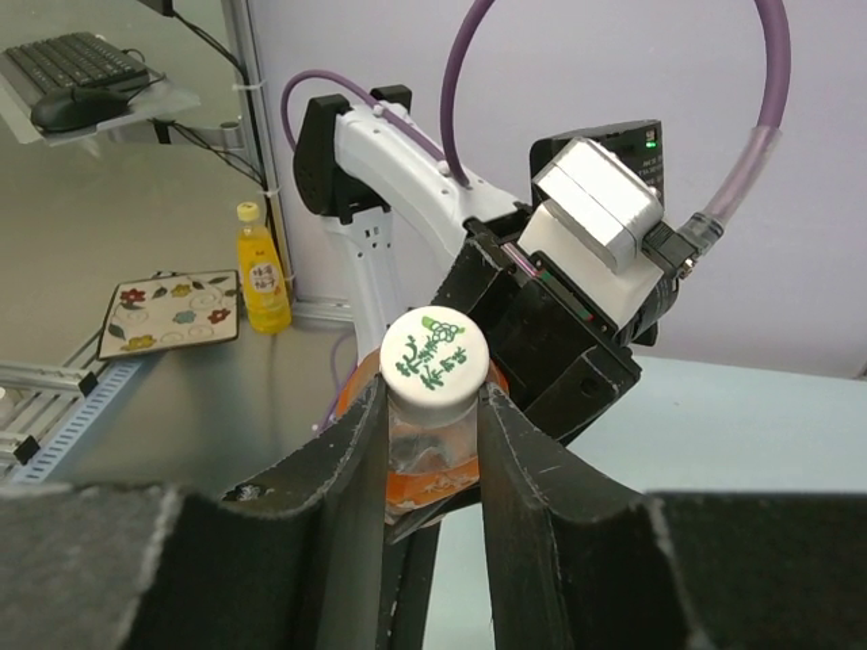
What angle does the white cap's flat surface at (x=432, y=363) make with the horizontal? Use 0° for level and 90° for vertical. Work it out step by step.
Normal (right, down, forward): [0.00, -0.54, -0.84]
Up: [0.03, -0.78, -0.63]
Result: 19°

